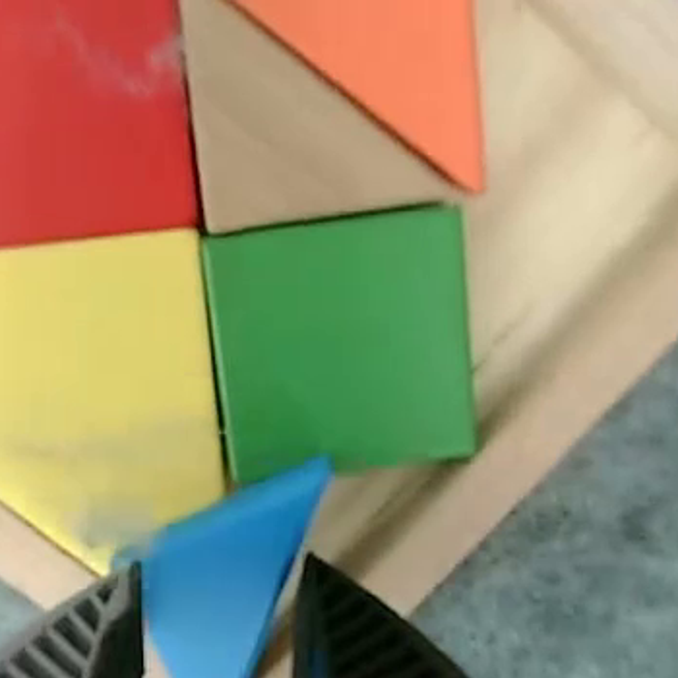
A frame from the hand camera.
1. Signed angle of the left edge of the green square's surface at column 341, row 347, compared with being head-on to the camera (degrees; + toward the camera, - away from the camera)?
5
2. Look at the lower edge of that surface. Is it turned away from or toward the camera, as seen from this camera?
away from the camera
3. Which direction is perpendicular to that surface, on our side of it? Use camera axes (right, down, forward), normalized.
(0.08, 0.14, -0.99)
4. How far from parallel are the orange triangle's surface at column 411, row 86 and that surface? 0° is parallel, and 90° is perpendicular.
1 degree
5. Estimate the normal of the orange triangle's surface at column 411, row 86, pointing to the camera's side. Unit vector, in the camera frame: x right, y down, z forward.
(0.07, 0.14, -0.99)
